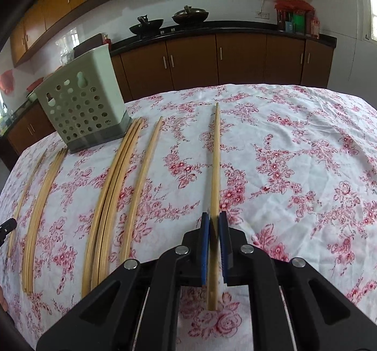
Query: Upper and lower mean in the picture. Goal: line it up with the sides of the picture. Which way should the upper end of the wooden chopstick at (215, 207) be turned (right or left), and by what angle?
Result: turn it 2° left
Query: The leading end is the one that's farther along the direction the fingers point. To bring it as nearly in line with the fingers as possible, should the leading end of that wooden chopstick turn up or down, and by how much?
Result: turn it 36° down
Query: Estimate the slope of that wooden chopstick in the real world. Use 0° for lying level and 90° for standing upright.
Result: 1°
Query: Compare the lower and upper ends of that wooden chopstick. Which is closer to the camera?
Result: the lower end
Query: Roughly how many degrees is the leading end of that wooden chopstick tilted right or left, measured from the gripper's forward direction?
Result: 2° right
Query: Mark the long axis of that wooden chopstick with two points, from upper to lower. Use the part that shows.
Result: (218, 103) and (211, 310)
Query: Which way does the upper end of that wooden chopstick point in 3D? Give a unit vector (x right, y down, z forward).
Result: x=0.13, y=-0.77, z=0.62
